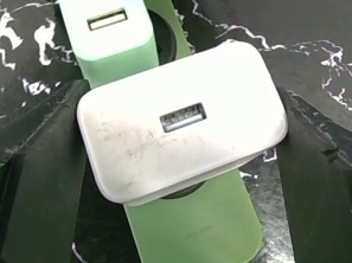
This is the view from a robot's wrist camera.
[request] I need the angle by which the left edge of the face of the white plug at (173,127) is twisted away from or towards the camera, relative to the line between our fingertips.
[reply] towards by 4 deg
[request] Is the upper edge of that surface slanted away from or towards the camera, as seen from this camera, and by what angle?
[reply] away by 9 deg
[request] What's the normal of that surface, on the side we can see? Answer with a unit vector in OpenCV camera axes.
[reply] (0.04, -0.15, -0.99)
